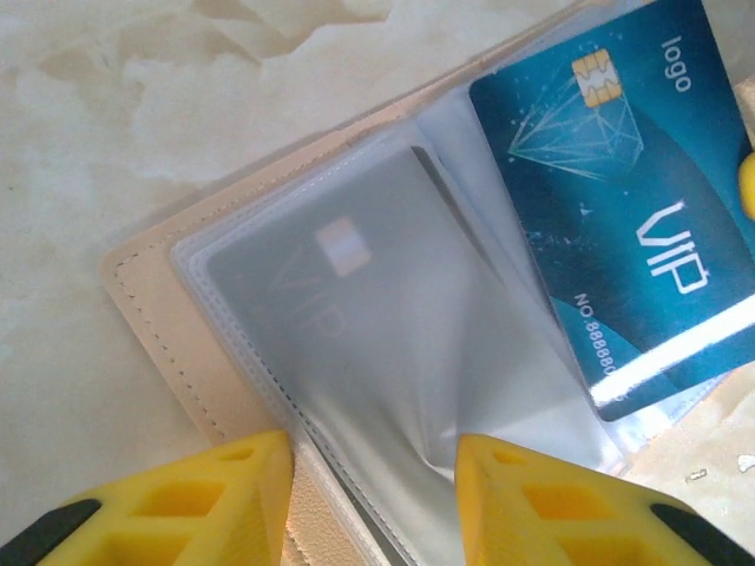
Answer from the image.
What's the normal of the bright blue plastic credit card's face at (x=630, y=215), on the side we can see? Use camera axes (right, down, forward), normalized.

x=-0.03, y=0.07, z=-1.00

